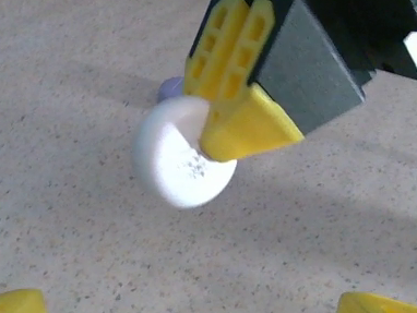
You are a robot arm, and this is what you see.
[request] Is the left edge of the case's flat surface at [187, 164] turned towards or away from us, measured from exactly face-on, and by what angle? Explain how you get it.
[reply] Normal (right, down, forward): [0.48, 0.23, -0.85]
Result: Towards us by 27°.
